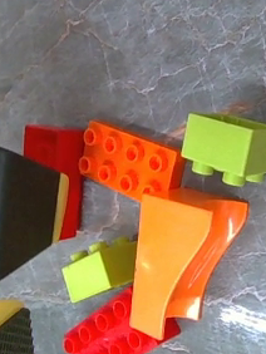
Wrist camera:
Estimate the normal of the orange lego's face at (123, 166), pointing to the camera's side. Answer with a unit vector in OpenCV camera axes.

(-0.67, 0.05, -0.74)

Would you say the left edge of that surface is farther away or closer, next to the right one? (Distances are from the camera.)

farther away

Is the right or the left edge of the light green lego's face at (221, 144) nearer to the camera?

the right edge

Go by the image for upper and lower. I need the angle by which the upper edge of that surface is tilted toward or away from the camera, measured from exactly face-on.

3 degrees toward the camera

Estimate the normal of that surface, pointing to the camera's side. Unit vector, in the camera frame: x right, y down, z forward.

(-0.68, 0.09, -0.73)

